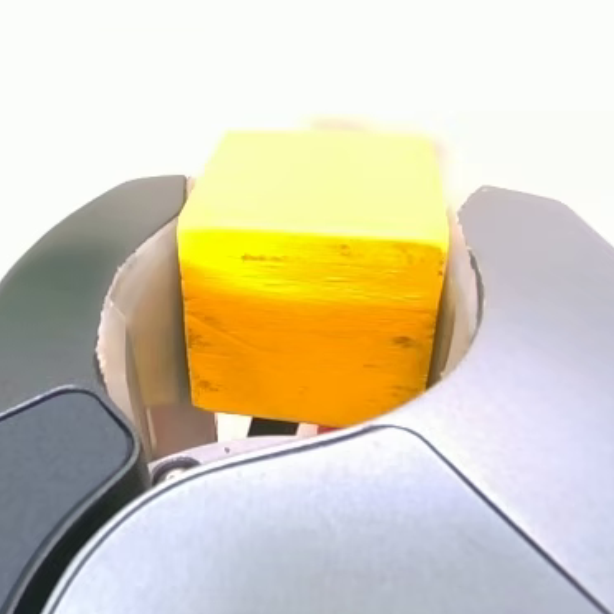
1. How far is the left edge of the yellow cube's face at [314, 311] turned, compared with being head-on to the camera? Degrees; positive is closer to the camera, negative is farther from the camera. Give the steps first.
Normal (right, down, forward): x=-0.06, y=0.56, z=-0.83
Result: -4
